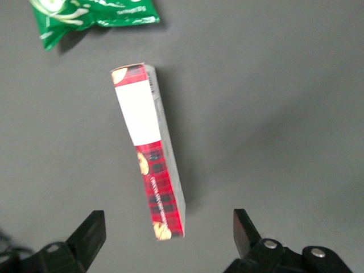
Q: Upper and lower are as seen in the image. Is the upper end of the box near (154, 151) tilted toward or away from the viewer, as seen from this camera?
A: Toward the viewer.
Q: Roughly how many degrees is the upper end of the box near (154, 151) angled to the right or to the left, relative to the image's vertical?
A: To the left by 13 degrees.
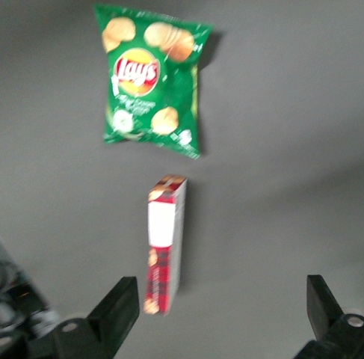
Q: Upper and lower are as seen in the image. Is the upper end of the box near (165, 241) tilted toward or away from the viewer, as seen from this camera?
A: Toward the viewer.
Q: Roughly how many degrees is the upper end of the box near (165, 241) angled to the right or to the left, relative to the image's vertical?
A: To the right by 3 degrees.
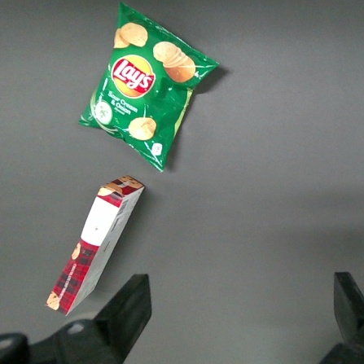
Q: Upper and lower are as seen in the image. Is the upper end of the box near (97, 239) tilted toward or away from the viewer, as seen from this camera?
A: Toward the viewer.
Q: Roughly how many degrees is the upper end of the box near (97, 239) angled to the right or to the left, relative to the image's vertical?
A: To the right by 25 degrees.
